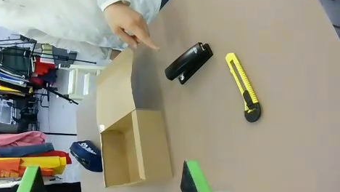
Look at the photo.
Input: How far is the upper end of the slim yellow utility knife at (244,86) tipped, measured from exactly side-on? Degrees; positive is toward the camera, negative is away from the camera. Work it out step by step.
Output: Ends: upper (229,53); lower (257,120)
Axis, lower to upper (right, down, forward): x=-0.23, y=-0.85, z=0.48
Result: -26
